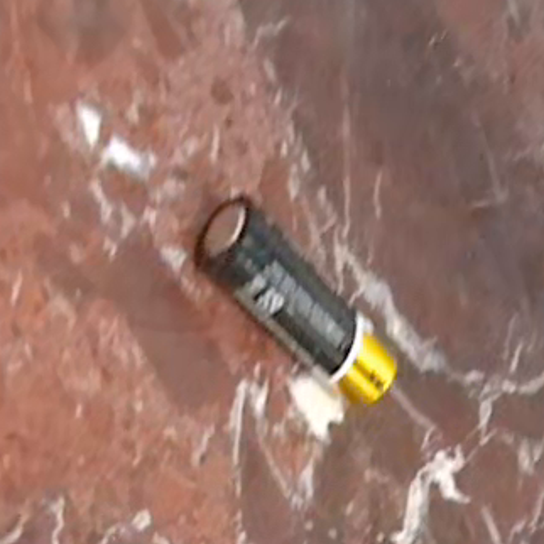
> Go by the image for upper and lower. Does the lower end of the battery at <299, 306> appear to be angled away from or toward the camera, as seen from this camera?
Away.
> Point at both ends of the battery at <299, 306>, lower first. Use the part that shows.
<385, 392> and <211, 217>
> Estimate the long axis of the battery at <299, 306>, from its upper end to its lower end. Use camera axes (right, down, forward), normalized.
(0.63, 0.56, 0.53)
